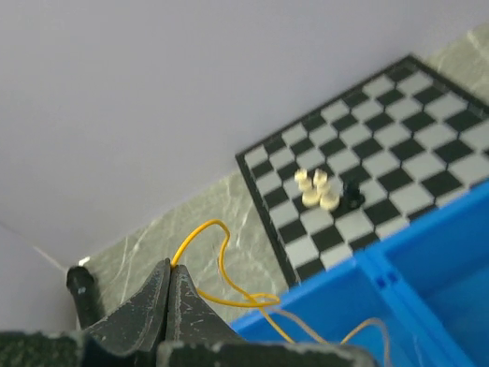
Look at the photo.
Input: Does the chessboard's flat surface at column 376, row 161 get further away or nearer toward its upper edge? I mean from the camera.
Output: Further away
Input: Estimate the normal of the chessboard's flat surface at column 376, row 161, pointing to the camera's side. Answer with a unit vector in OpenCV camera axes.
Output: x=-0.42, y=-0.62, z=-0.66
